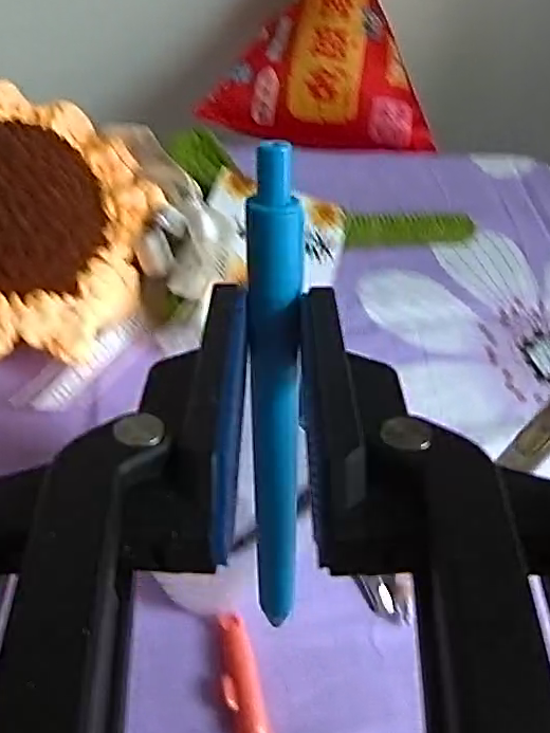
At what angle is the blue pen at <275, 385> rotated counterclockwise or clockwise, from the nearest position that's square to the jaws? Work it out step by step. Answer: Ends: upper <274, 142>; lower <276, 624>
Axis, lower to upper (right, down, forward): [0.00, -0.82, -0.57]
Fingers: [0.00, -0.57, 0.82]
Result: 0°
